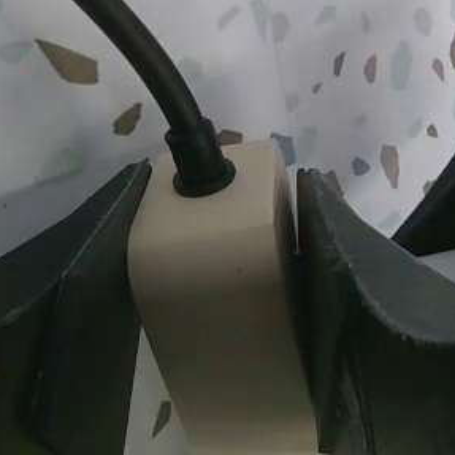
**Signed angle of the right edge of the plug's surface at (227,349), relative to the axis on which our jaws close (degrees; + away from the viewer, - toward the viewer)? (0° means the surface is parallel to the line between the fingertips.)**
0

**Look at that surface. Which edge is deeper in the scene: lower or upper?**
The lower edge

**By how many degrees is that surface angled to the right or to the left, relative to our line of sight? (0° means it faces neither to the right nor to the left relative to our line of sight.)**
To the left by 2°

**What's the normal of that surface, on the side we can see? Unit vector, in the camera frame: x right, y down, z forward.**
x=-0.04, y=0.51, z=-0.86

